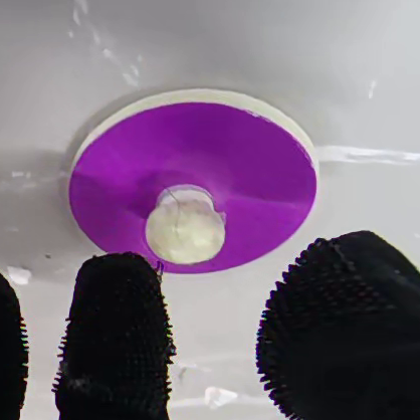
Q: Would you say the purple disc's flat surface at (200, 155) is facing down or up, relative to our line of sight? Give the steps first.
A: Normal (right, down, forward): x=-0.06, y=0.66, z=-0.75
Result: Down
